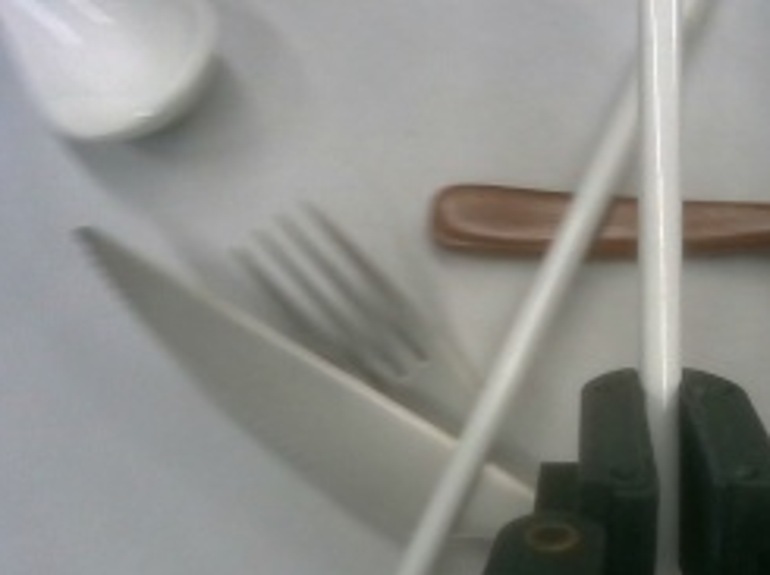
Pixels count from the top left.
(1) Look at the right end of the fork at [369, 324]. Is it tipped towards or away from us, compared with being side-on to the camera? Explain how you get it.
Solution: Ends: right [472, 411]; left [255, 228]
Axis, left to right (right, down, forward): (0.67, 0.57, -0.47)
Result: Towards us.
